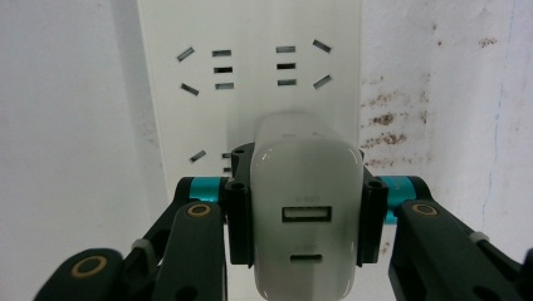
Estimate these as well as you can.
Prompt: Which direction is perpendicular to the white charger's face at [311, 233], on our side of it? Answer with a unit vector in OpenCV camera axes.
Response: x=0.01, y=0.29, z=-0.96

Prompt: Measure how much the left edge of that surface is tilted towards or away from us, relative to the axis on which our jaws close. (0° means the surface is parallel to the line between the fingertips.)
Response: 0°

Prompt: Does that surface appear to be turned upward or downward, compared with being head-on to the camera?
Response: Down

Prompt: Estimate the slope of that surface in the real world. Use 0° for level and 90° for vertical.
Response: 2°

